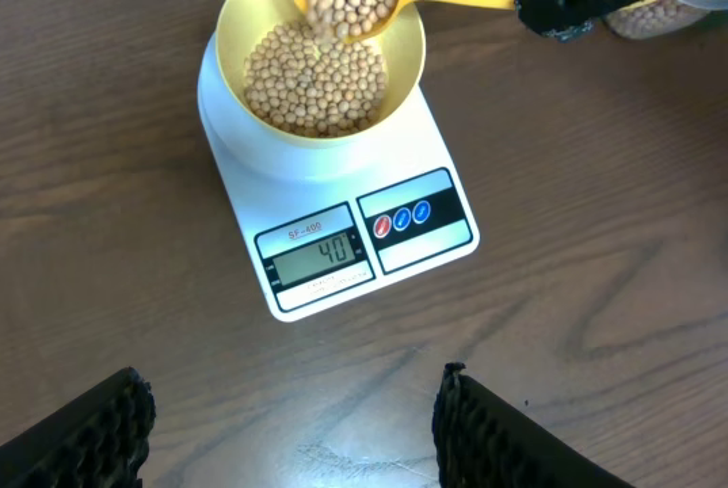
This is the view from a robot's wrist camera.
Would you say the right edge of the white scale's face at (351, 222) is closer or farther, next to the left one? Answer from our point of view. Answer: farther
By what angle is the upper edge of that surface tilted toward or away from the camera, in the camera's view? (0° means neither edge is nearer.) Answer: away from the camera by 7°
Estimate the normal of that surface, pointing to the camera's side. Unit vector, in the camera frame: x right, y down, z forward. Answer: [0.20, -0.07, -0.98]
